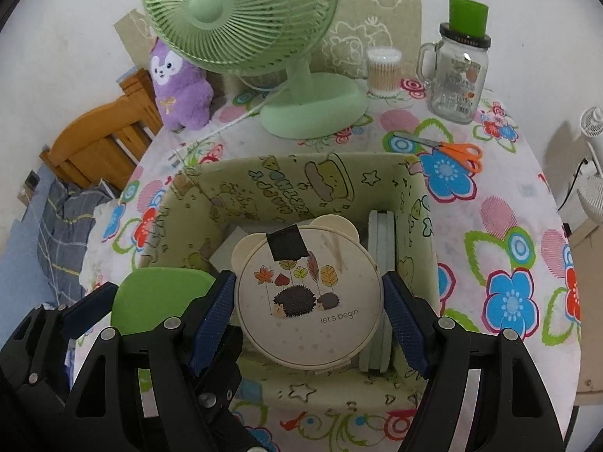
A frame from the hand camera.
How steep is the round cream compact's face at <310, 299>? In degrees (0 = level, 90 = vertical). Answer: 12°
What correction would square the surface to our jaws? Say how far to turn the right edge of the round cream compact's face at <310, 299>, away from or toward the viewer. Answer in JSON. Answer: {"turn": "toward", "degrees": 1}
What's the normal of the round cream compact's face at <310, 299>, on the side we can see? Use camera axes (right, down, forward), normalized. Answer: (-0.02, -0.43, -0.90)
